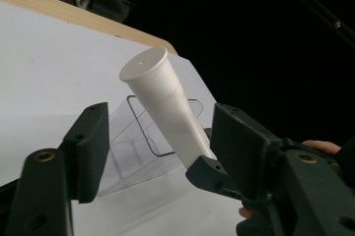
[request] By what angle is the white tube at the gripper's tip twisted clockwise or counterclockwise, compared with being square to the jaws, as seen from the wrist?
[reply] 30° CCW
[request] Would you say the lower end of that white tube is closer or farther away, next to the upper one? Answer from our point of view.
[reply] farther away
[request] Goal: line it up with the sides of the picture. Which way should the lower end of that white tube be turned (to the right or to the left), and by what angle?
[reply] turn it 30° left
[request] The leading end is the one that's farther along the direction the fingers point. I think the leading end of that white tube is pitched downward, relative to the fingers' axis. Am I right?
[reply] yes
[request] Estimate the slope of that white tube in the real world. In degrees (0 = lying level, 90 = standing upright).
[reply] 25°
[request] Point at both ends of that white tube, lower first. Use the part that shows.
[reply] (202, 165) and (137, 54)
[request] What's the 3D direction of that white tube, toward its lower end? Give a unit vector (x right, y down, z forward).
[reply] [0.38, 0.67, 0.64]
